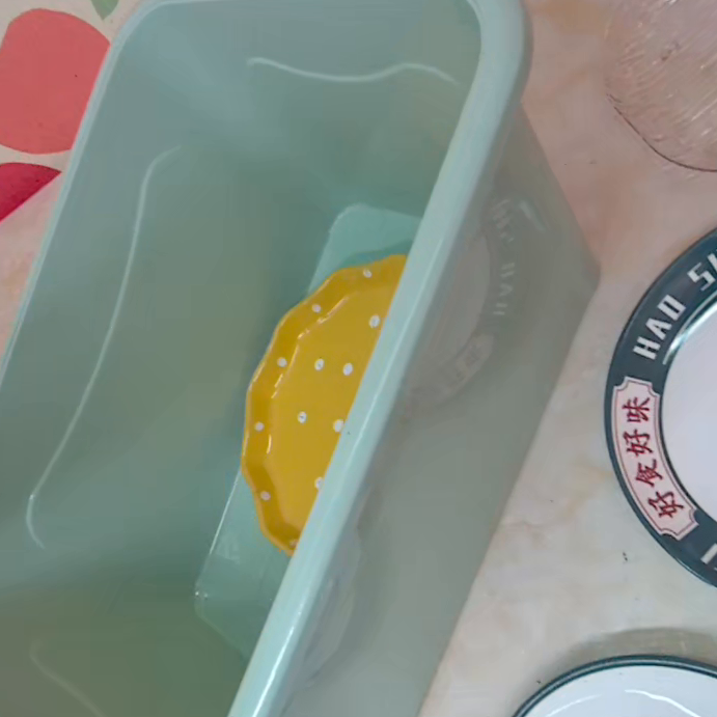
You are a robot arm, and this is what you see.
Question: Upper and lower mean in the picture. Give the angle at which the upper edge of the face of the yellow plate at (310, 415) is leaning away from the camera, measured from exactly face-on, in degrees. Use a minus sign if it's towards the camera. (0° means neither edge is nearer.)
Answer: 14

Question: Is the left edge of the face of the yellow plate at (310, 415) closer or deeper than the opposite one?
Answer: Deeper

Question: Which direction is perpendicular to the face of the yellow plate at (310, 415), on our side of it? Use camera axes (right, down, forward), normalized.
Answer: x=-0.49, y=-0.26, z=-0.83

